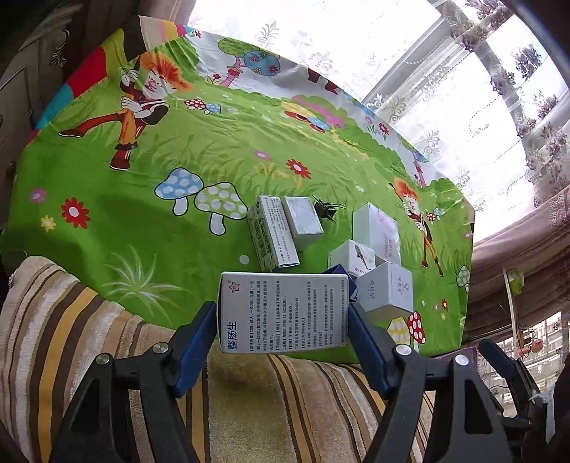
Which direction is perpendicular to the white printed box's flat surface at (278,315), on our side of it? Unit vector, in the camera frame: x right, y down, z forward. [0.24, -0.29, -0.93]
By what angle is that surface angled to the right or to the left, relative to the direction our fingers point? 14° right
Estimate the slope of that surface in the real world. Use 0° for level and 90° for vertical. 19°
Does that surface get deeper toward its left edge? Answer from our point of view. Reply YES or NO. NO
